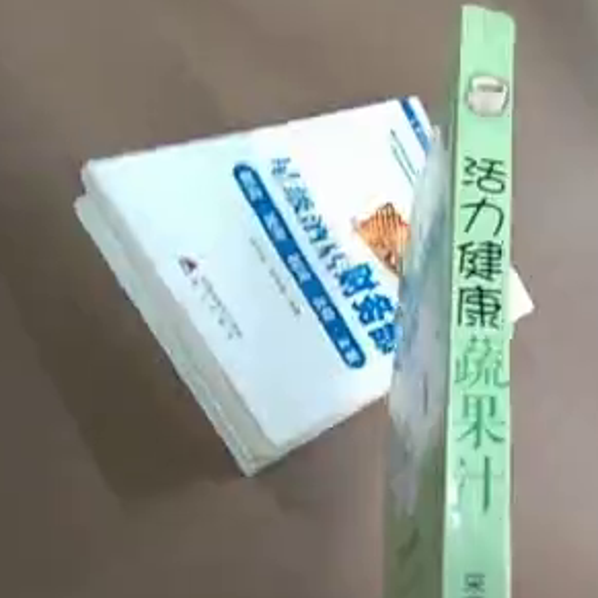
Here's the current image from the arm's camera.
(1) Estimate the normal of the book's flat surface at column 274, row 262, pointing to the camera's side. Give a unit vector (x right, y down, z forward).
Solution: [0.39, -0.41, -0.83]
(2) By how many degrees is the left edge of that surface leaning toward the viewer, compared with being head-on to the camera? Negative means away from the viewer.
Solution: 24
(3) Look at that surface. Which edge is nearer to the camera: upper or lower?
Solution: lower
